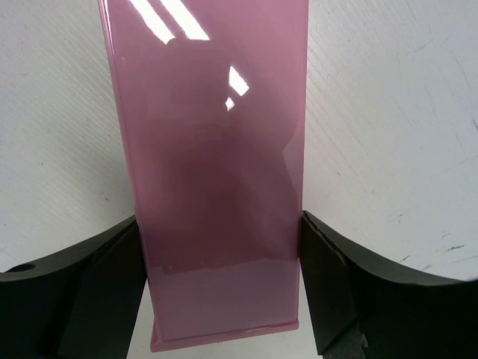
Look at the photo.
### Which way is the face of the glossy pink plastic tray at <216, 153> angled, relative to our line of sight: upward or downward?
down

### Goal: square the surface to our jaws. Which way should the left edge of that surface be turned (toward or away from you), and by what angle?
turn it away from me by 9 deg

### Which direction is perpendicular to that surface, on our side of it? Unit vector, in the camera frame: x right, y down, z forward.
x=0.16, y=0.29, z=-0.94

